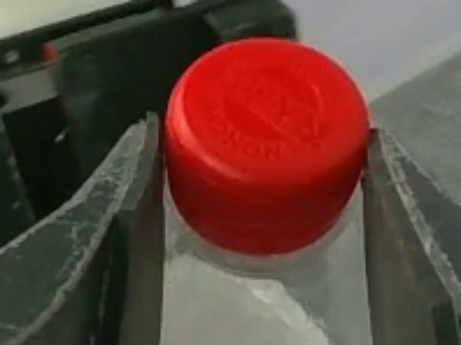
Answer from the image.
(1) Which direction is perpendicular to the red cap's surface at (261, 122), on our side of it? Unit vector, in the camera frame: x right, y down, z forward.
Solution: (0.04, -0.56, -0.82)
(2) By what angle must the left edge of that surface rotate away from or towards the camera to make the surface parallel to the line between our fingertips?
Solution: Turn it away from the camera by 5°.
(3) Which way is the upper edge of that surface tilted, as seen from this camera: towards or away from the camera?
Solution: Away.
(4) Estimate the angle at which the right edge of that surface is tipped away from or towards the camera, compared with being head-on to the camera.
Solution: Away by 5°.
